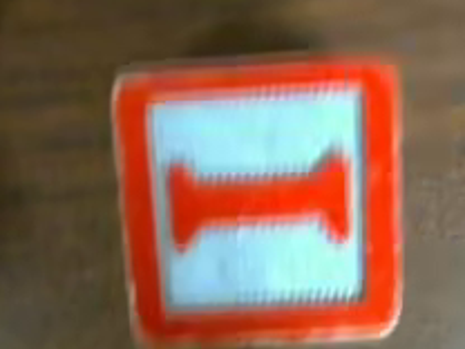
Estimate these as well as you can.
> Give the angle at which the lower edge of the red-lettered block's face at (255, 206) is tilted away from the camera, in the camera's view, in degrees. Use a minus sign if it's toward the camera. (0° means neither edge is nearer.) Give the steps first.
Normal (right, down, forward): [-0.03, 0.10, -0.99]
Result: 8
